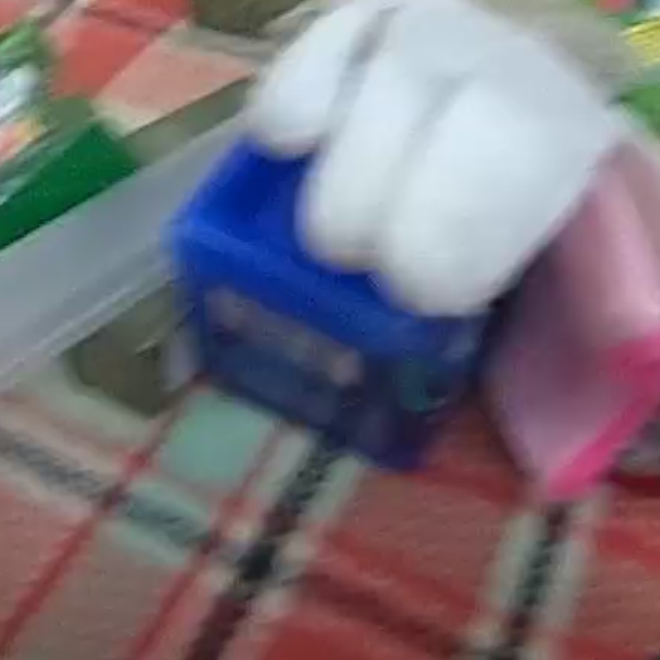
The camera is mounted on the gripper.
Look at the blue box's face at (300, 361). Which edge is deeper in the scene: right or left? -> Left
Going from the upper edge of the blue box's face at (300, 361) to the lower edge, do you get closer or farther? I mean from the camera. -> Farther
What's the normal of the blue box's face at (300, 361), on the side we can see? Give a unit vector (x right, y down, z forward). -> x=-0.49, y=0.72, z=-0.49
